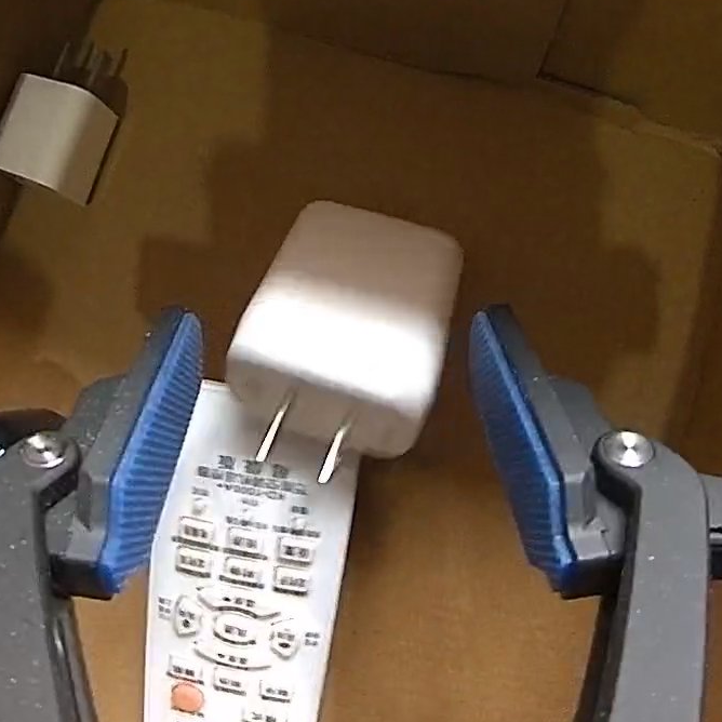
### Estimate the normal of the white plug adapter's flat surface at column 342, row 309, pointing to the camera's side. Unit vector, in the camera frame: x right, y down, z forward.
(0.07, -0.61, -0.79)

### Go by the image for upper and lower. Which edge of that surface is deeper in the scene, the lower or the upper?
the upper edge

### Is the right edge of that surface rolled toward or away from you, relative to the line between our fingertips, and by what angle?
away from me by 2°

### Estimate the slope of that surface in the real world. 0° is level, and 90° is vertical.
41°

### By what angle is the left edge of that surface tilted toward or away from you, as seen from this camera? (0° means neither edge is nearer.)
toward me by 4°

